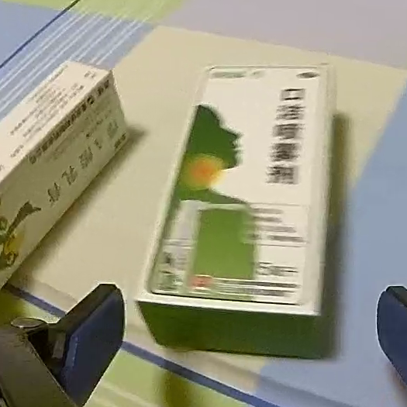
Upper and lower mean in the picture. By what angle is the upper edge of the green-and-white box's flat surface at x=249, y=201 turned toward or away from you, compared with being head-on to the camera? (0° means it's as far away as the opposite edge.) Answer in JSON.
{"direction": "away", "degrees": 39}
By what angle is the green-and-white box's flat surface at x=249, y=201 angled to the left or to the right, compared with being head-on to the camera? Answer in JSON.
{"direction": "left", "degrees": 7}
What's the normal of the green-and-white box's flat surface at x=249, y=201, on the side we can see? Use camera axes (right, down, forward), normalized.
(-0.15, -0.62, -0.77)
